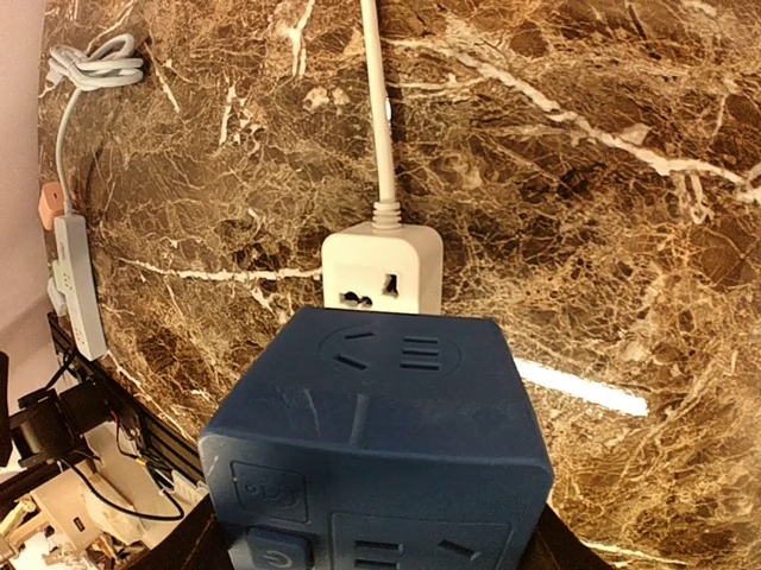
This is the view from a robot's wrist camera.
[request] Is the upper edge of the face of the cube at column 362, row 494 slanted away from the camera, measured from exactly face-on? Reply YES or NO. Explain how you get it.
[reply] Normal (right, down, forward): x=-0.13, y=0.24, z=-0.96
Result: NO
